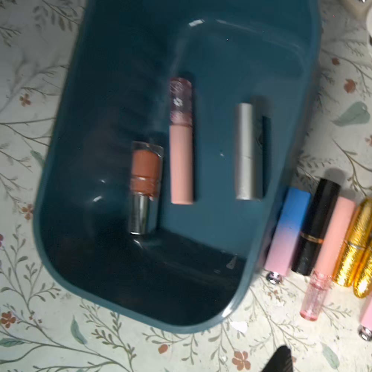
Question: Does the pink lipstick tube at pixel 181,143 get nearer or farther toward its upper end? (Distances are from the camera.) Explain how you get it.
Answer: Ends: upper 181,77; lower 182,204
Axis, lower to upper (right, down, forward): [0.02, -0.99, 0.10]
Result: farther

